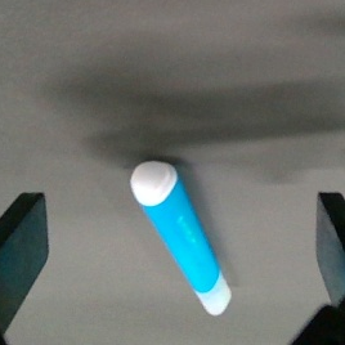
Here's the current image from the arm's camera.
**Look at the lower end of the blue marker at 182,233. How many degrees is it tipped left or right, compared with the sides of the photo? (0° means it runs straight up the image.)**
28° right

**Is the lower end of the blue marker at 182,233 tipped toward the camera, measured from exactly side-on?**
no

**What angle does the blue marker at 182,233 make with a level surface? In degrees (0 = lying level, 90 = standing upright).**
2°

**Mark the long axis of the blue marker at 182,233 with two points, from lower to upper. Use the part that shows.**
224,311 and 143,162

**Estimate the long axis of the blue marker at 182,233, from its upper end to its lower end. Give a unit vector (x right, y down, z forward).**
[0.25, 0.50, 0.83]

